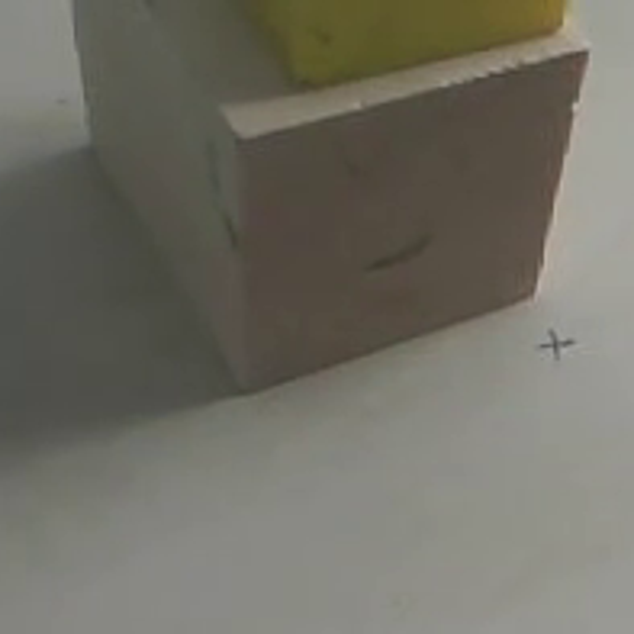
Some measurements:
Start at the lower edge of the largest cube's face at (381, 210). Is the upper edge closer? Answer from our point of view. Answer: Yes.
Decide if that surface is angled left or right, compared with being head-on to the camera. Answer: Right.
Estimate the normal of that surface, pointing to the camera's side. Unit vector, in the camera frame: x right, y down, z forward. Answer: (0.44, 0.72, -0.54)
